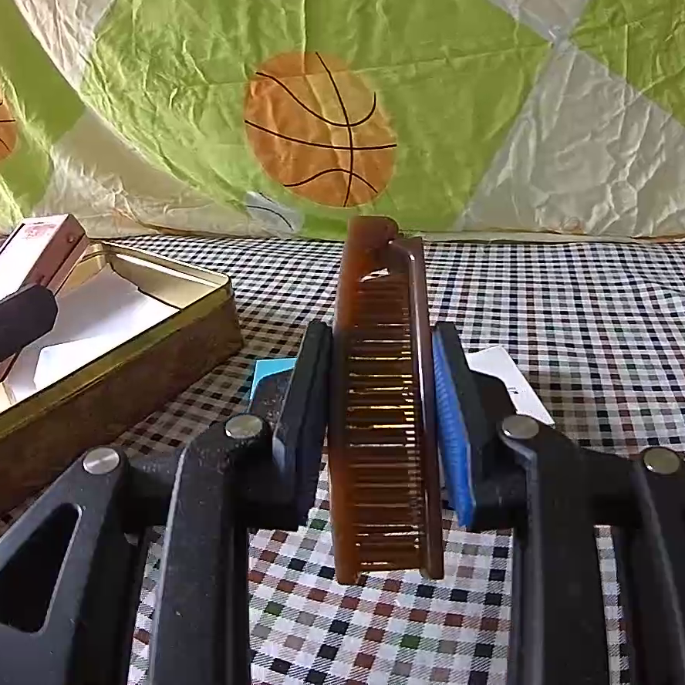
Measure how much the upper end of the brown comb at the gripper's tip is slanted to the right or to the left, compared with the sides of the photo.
0°.
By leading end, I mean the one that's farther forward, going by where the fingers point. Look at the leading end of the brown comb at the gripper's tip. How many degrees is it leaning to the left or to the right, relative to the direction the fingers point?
1° to the right.
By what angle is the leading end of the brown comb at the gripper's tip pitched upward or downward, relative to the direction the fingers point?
36° upward.
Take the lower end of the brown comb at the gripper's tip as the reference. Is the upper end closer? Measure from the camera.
Nope.
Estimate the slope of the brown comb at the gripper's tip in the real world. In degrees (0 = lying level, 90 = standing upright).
33°.
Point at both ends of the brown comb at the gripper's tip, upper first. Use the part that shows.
(384, 217) and (380, 584)
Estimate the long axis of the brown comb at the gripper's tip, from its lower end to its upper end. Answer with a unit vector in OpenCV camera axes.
x=0.05, y=-0.92, z=0.39
